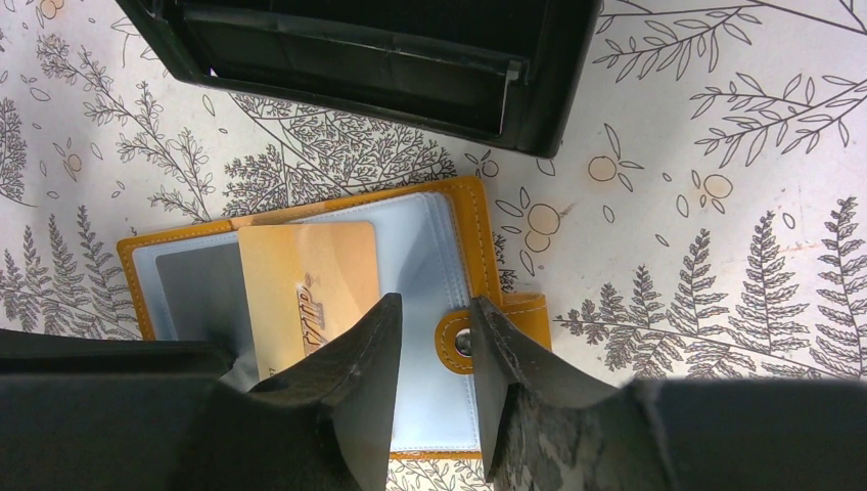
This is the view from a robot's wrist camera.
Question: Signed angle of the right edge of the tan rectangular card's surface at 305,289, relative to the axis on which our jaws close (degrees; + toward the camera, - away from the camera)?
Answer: 9

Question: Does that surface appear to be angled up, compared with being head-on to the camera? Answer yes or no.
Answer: no

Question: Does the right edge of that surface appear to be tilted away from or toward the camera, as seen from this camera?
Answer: toward

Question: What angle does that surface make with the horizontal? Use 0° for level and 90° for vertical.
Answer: 5°

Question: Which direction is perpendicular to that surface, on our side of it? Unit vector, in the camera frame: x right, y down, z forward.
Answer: (-0.18, 0.17, -0.97)

